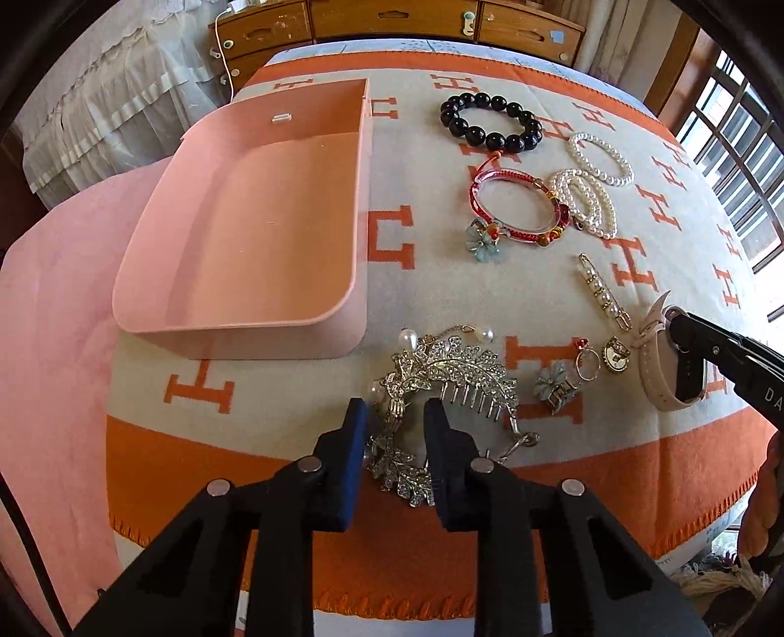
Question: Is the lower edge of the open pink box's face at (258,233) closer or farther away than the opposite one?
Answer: Closer.

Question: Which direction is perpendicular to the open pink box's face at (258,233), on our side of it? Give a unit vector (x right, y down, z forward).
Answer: (-0.02, -0.36, -0.93)

